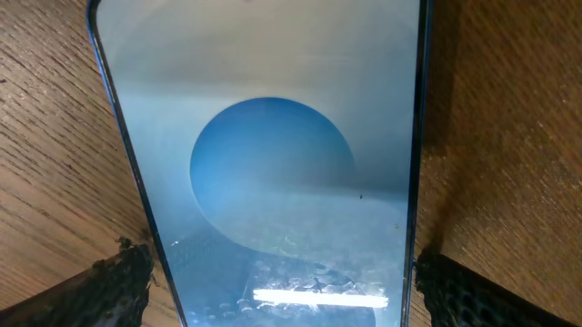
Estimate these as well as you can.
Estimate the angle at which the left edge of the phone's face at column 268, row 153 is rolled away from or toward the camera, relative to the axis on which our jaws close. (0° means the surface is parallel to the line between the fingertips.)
3 degrees away
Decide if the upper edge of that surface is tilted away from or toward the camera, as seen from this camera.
Toward
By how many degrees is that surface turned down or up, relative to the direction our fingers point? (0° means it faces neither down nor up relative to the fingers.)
6 degrees up
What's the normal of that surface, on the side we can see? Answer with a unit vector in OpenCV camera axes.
[-0.06, 0.34, -0.94]
